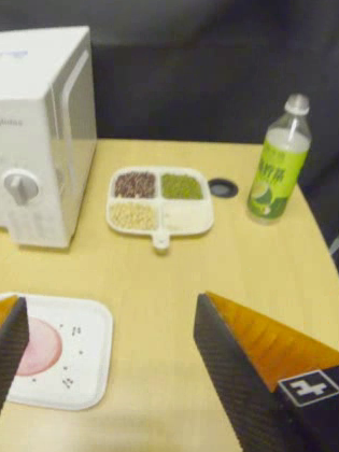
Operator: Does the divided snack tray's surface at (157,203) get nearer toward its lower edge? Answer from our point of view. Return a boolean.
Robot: True
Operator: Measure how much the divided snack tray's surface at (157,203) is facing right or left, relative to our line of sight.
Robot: 6° right
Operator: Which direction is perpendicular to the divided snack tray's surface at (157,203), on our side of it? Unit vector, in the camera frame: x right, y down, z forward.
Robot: x=0.09, y=-0.71, z=-0.70
